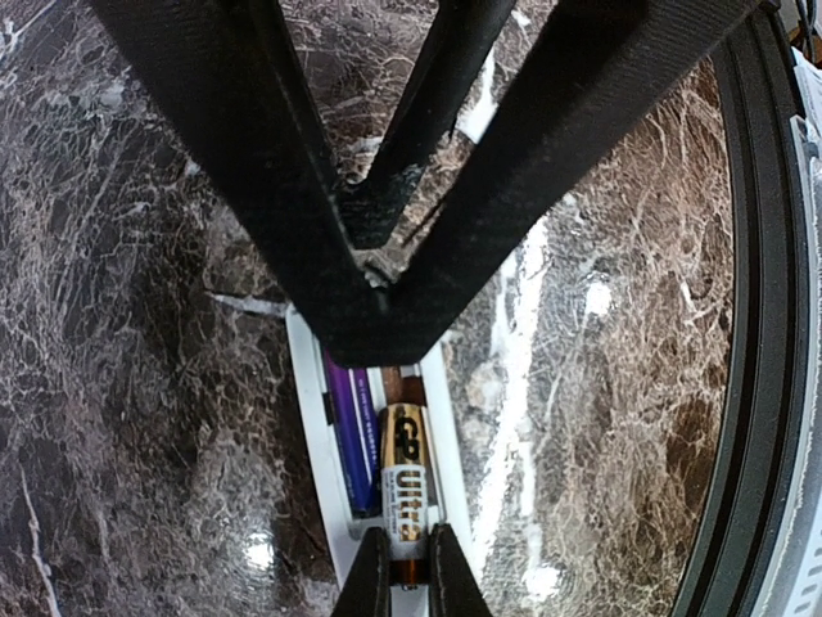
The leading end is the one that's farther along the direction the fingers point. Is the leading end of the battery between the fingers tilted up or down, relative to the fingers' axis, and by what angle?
34° up
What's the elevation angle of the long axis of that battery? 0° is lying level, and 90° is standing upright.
25°
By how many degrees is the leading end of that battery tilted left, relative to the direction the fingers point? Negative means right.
3
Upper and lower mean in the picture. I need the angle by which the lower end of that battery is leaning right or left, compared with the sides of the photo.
4° right
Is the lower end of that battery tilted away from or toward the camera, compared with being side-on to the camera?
toward the camera
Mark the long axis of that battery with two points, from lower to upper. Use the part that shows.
(411, 586) and (399, 404)
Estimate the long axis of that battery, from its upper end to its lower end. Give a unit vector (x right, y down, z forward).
(0.07, 0.85, -0.53)
